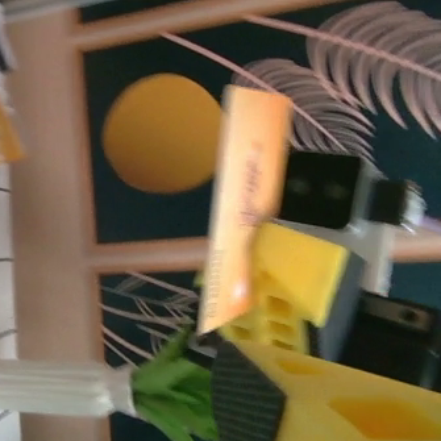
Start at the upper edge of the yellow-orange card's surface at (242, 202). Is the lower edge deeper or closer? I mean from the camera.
Deeper

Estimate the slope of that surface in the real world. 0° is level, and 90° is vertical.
30 degrees

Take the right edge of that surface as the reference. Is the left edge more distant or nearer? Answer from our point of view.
Nearer

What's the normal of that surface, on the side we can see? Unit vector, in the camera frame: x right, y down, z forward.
x=0.88, y=0.19, z=-0.44

